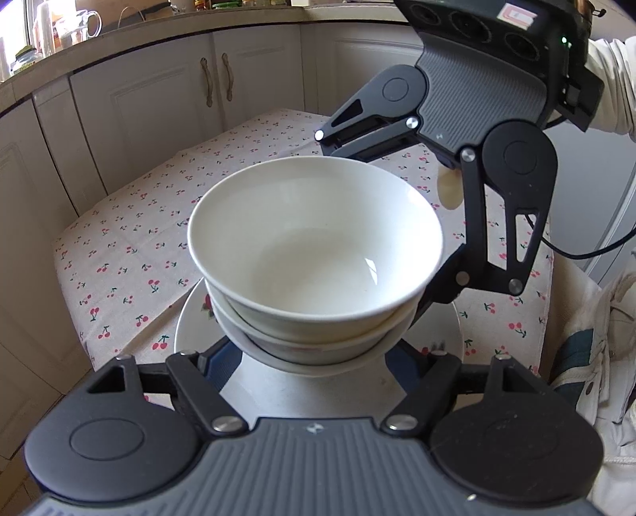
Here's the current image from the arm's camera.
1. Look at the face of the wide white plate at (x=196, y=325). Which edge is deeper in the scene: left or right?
Right
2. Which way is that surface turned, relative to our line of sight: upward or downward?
Up
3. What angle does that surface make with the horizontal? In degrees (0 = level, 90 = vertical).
38 deg
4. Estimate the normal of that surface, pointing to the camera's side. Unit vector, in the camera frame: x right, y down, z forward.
[0.59, -0.55, -0.59]
